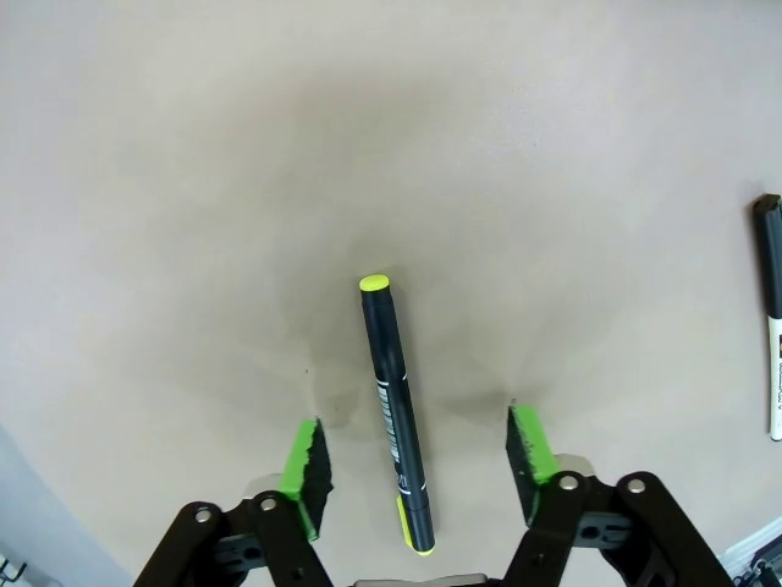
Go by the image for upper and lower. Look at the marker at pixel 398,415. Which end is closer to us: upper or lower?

upper

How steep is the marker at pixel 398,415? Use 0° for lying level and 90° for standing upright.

1°

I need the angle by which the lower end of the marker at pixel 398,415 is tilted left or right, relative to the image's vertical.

10° right

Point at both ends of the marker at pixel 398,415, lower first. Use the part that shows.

424,555 and 373,275

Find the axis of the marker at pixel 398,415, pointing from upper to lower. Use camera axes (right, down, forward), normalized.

(0.15, 0.93, 0.34)

